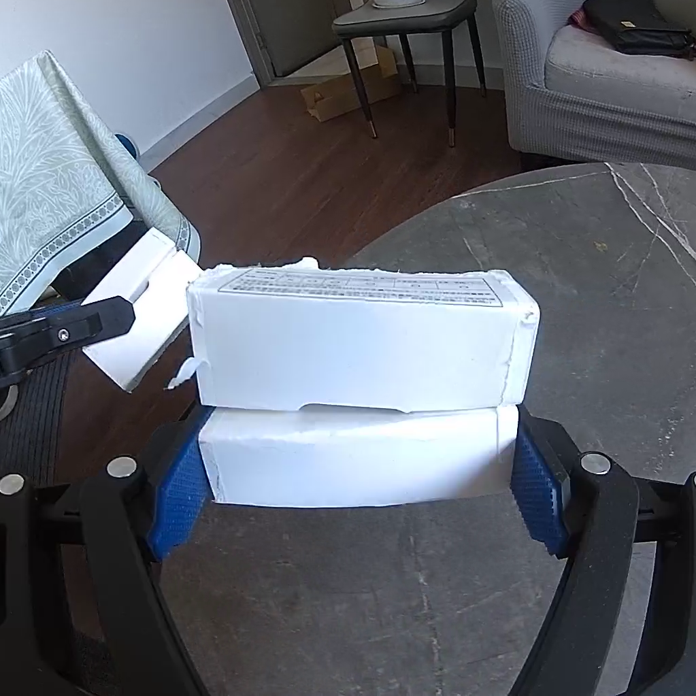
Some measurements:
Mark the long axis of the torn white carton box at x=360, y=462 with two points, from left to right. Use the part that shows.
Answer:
x=198, y=460 and x=521, y=445
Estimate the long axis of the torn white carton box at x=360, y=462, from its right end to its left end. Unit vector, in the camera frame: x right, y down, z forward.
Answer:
(-1.00, 0.05, 0.04)
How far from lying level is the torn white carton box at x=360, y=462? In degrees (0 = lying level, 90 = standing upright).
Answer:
11°
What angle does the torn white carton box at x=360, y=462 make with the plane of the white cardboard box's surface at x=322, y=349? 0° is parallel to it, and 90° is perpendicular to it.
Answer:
5°
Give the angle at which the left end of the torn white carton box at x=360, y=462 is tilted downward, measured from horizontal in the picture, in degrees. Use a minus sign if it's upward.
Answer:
3
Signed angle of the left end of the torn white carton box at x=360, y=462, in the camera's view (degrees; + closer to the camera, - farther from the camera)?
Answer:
-1
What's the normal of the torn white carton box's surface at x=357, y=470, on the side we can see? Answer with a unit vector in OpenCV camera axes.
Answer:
(-0.01, 0.40, -0.91)
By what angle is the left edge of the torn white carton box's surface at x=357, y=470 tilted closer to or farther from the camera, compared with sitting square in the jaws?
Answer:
closer to the camera by 1°
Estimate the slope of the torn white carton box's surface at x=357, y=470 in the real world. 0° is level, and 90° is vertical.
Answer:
58°
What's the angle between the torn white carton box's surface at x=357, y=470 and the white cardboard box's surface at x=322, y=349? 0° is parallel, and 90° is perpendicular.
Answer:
5°
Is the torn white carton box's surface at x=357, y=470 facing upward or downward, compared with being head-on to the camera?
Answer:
downward
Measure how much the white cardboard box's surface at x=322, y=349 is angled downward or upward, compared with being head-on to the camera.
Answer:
downward by 23°
